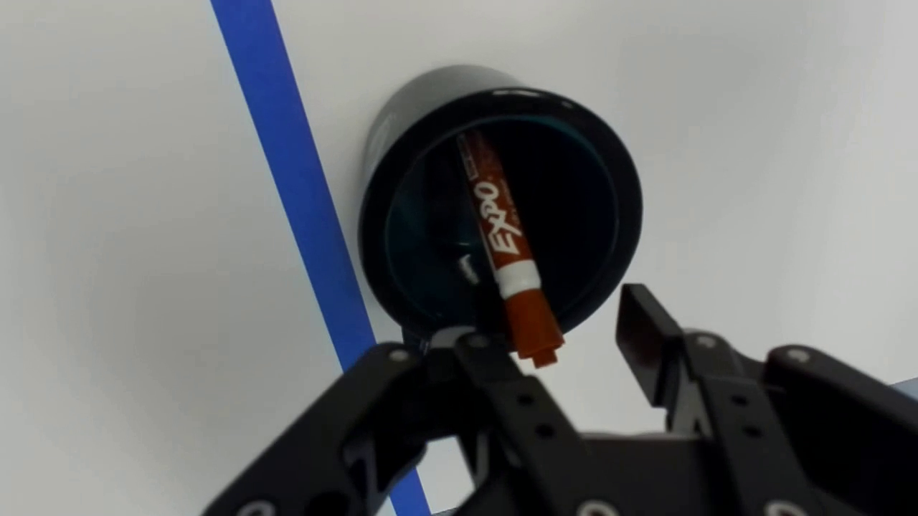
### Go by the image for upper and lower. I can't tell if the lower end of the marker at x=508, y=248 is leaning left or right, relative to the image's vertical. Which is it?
right

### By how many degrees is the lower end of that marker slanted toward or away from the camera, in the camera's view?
toward by 16°

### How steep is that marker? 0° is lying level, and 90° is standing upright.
44°

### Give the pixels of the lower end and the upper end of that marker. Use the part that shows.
x=544, y=366 and x=471, y=130

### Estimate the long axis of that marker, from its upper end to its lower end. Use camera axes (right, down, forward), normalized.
x=0.26, y=0.93, z=-0.27

